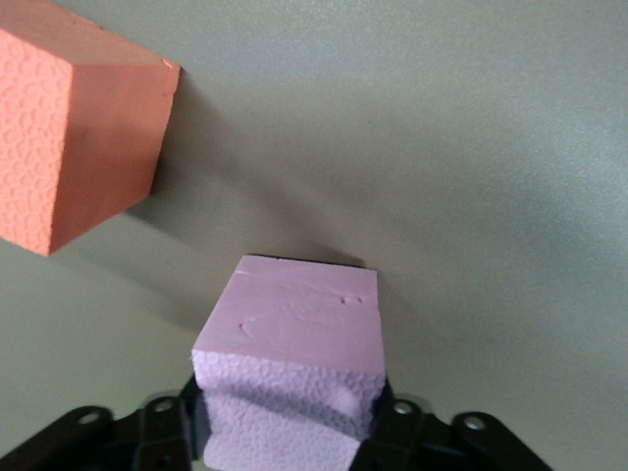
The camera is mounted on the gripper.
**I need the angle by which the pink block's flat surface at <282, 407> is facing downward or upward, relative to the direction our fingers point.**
downward by 20 degrees

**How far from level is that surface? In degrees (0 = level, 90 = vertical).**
0 degrees

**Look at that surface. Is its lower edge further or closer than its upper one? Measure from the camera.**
further

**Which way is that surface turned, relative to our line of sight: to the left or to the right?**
to the left

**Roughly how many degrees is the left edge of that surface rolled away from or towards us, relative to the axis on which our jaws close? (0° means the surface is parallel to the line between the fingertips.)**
away from us by 6 degrees

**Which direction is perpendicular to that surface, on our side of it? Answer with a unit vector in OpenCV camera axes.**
(-0.10, 0.42, -0.90)

